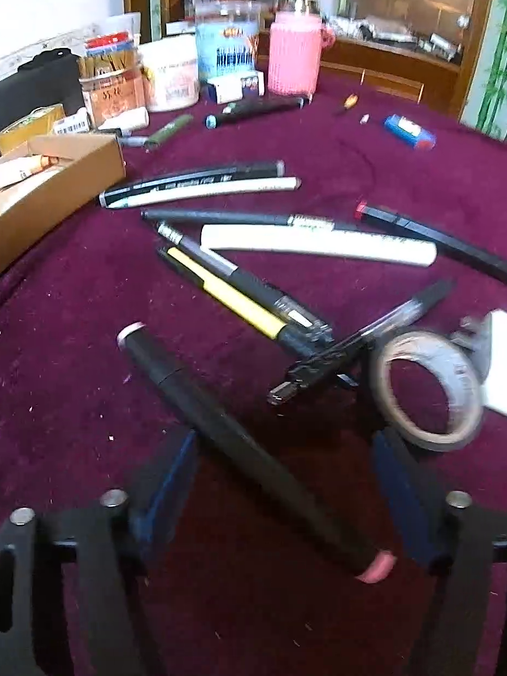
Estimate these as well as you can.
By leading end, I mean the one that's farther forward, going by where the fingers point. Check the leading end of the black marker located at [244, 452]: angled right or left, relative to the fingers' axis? Left
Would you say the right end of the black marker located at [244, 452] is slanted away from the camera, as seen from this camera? No
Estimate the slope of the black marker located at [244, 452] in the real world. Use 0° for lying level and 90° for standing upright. 3°
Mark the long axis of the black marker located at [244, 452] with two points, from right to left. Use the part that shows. [376, 562] and [124, 328]
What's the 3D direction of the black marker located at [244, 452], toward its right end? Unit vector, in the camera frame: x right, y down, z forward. [0.71, 0.60, -0.37]
